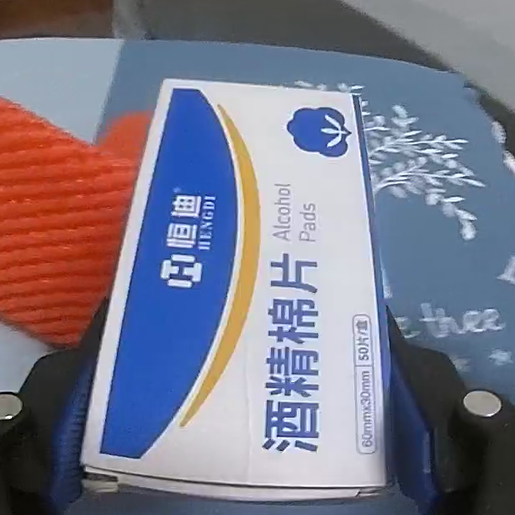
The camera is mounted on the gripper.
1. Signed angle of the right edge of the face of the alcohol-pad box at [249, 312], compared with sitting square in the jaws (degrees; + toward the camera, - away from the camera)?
-2
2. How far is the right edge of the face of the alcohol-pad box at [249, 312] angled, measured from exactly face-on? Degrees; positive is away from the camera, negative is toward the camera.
4
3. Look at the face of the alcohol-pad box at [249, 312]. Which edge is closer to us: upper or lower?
lower
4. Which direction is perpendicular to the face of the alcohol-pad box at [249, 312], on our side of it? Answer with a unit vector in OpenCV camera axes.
(0.08, -0.51, -0.86)
